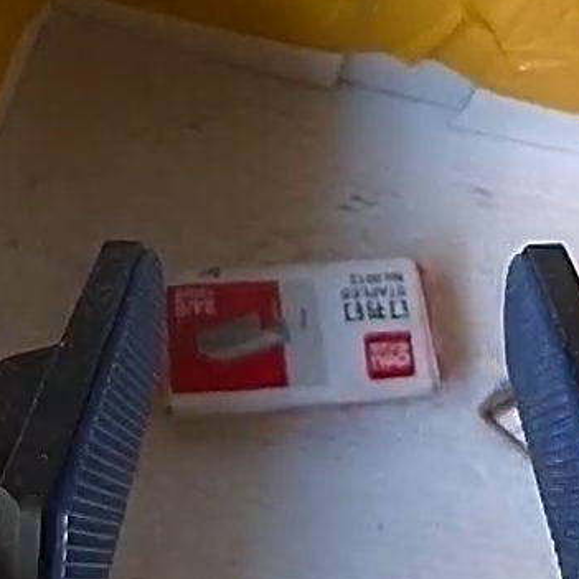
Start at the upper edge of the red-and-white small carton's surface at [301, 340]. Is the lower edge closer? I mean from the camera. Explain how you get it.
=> Normal (right, down, forward): (0.14, -0.26, -0.95)
Result: Yes.
